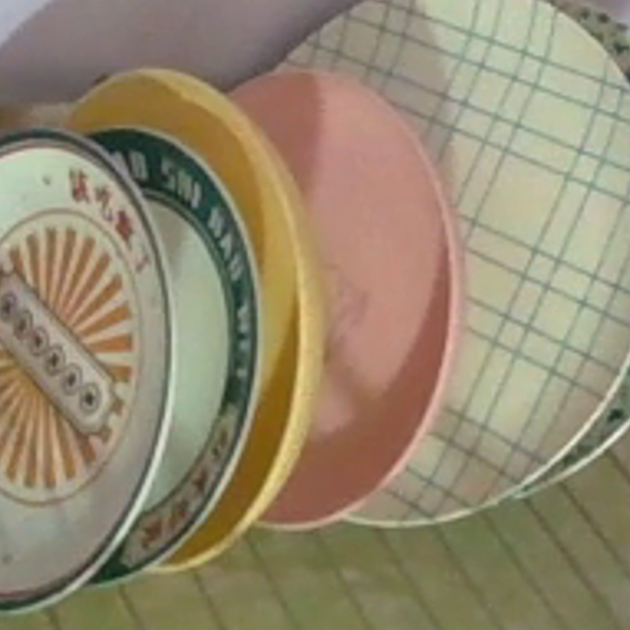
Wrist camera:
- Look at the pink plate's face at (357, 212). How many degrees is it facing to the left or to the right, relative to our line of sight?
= 43 degrees left
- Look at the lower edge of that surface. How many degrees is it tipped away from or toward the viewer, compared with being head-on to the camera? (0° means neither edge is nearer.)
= 7 degrees away
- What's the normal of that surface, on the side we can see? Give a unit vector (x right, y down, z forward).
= x=-0.70, y=0.15, z=-0.70
